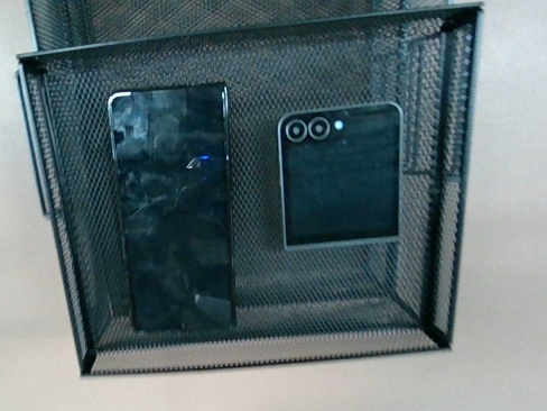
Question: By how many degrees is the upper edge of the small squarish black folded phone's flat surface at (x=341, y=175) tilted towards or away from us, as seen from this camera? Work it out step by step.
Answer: Normal (right, down, forward): (0.10, 0.15, -0.98)
Result: towards us by 5°

